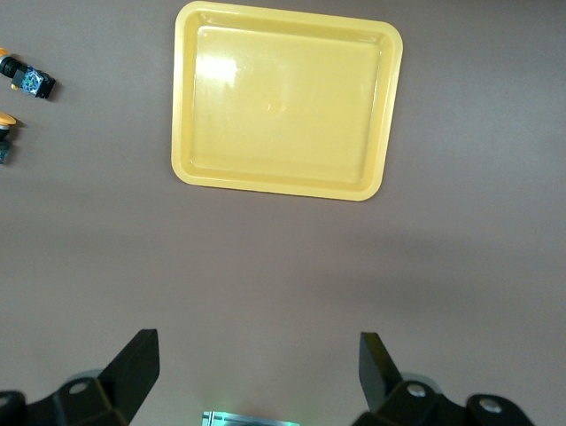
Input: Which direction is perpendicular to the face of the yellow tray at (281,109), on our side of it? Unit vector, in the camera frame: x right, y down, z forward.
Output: (0.00, 0.23, -0.97)
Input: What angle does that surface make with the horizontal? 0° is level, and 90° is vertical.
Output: 1 degree
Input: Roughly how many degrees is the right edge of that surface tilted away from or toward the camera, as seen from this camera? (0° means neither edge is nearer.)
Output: 0 degrees
